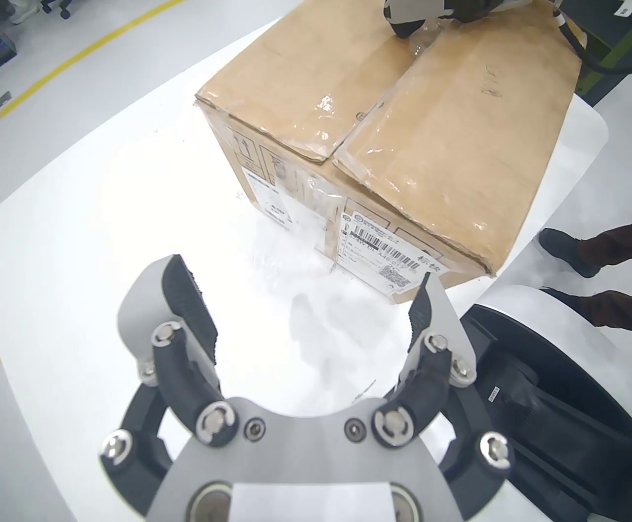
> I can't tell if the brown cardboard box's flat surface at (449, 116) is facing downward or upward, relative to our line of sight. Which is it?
up
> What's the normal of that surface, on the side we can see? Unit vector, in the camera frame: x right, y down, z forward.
[-0.02, -0.29, -0.96]
